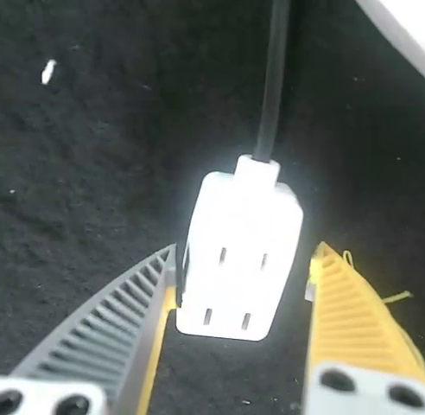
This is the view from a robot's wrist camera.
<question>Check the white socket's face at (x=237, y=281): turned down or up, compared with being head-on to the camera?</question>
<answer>Down</answer>
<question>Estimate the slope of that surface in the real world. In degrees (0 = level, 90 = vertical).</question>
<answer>3°</answer>
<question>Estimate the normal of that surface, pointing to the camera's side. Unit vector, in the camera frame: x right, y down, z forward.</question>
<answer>[0.02, 0.39, -0.92]</answer>
